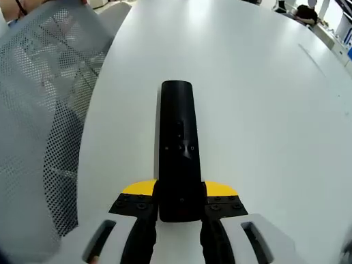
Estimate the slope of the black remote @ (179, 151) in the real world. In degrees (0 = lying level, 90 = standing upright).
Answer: 3°
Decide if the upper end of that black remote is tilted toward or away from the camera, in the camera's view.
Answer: away from the camera
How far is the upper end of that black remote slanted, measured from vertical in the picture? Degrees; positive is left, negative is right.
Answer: 1
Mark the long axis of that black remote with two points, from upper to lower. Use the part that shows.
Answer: (178, 80) and (180, 221)
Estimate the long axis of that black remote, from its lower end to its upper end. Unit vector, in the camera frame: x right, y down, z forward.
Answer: x=0.00, y=-0.94, z=0.35
